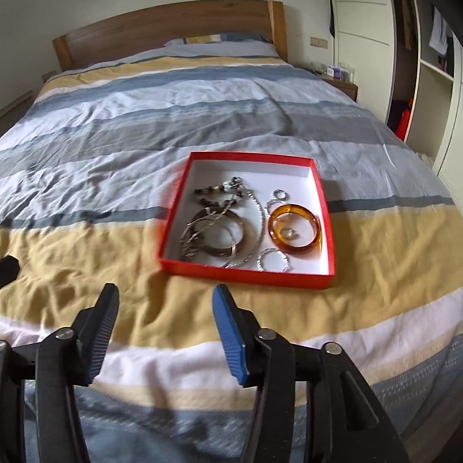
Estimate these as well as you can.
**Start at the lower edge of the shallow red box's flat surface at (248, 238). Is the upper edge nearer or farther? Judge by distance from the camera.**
Farther.

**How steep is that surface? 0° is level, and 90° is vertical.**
3°.

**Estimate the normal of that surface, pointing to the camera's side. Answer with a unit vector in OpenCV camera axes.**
(0.04, -0.59, -0.80)

